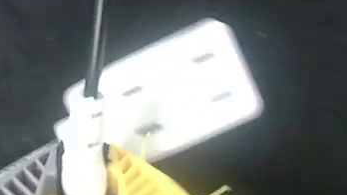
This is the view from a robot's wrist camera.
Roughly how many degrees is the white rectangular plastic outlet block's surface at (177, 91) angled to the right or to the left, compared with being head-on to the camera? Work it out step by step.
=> Normal (right, down, forward): (0.09, 0.02, -1.00)
Result: 6 deg right.
